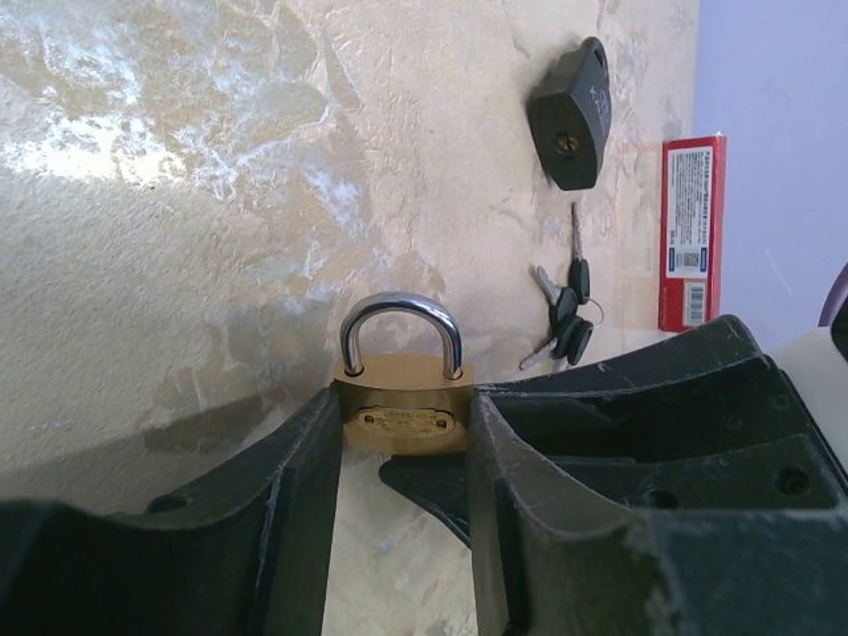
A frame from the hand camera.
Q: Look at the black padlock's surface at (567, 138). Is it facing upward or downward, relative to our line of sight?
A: Down.
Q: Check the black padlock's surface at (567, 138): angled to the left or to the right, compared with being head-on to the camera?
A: Left.
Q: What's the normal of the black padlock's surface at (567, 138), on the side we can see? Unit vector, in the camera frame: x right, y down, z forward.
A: [-0.41, 0.76, -0.50]
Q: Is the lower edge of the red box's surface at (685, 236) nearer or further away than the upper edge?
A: Further away.
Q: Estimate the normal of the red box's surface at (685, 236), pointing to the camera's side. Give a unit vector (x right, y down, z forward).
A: [-0.52, 0.30, -0.80]
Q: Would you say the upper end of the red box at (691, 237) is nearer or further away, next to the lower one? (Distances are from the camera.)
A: Nearer.
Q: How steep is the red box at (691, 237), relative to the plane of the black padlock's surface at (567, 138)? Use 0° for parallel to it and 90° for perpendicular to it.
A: 33 deg.
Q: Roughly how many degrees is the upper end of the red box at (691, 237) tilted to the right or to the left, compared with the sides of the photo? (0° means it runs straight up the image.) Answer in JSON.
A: {"direction": "right", "degrees": 2}
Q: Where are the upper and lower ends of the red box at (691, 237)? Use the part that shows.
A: (695, 137) and (687, 332)
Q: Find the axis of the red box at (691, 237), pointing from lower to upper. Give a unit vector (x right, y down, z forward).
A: [-0.11, -0.95, -0.28]
